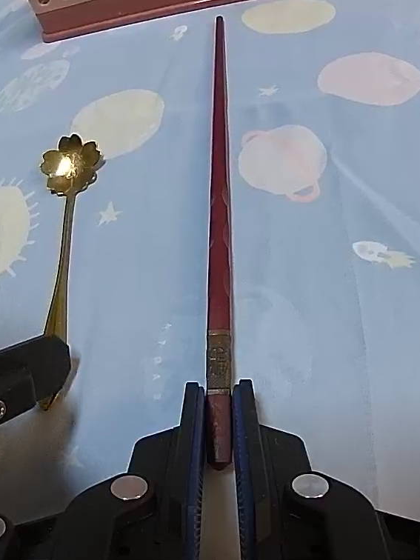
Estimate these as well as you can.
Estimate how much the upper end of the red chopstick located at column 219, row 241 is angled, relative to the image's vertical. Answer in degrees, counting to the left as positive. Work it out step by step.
Ends: upper column 220, row 16; lower column 218, row 468
Result: 0
